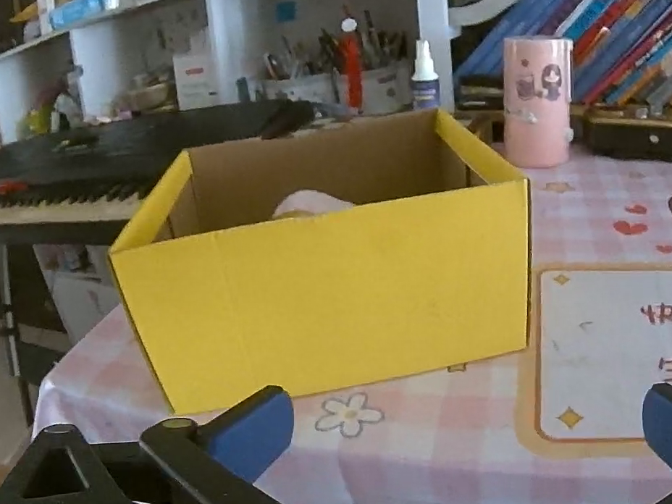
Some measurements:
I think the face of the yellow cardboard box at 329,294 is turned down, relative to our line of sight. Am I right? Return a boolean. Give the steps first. Normal (right, down, forward): x=0.06, y=0.44, z=-0.89
Result: true
